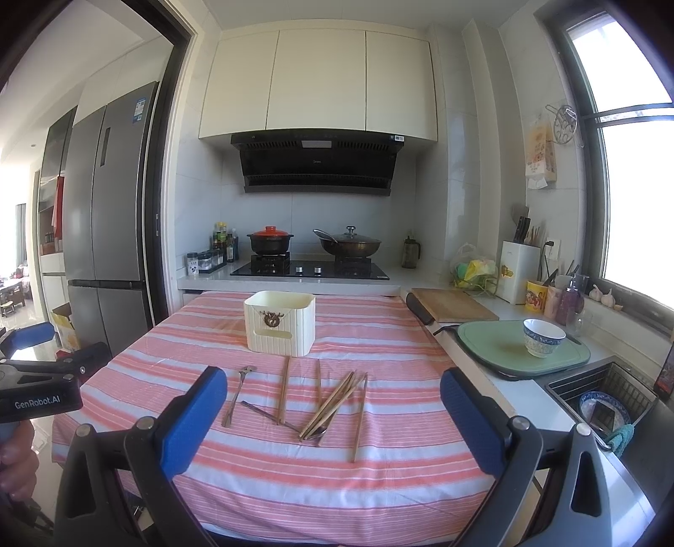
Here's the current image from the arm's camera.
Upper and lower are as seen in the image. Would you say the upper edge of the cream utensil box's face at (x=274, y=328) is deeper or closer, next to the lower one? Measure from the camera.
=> closer
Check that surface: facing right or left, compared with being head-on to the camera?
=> left
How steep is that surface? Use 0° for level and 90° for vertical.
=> 90 degrees
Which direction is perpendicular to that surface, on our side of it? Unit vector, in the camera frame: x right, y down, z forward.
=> (-0.13, 0.21, -0.97)
